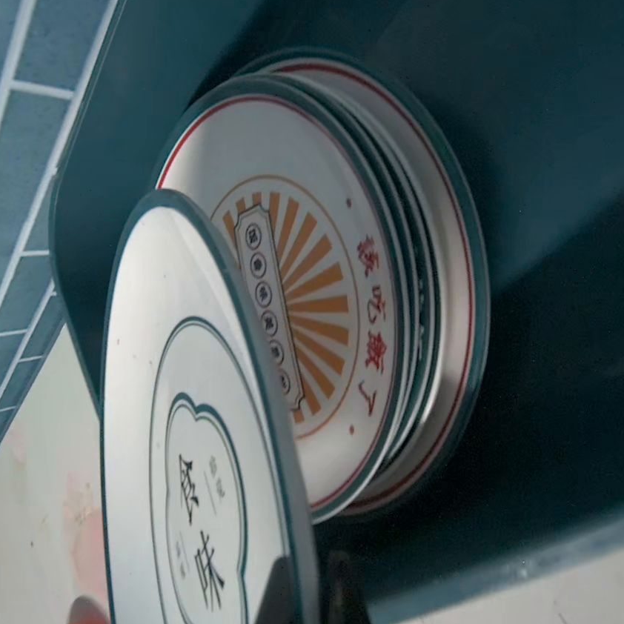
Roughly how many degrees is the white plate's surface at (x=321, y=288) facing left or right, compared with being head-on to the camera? 45° left
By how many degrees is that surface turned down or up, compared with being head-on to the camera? 8° down
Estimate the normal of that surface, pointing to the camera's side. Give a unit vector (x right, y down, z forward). x=-0.72, y=0.13, z=-0.68
